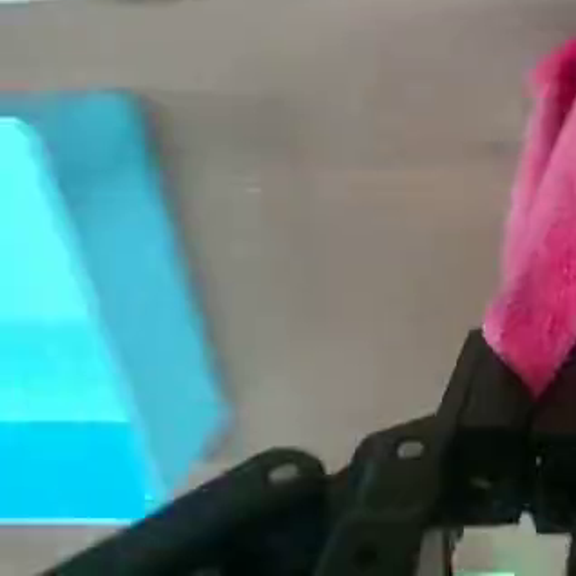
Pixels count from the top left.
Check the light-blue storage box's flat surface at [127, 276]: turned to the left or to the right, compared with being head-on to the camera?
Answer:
right
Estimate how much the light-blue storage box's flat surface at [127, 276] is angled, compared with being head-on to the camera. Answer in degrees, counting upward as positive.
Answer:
0
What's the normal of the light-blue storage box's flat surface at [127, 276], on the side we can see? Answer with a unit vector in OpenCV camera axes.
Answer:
(0.90, -0.01, -0.44)
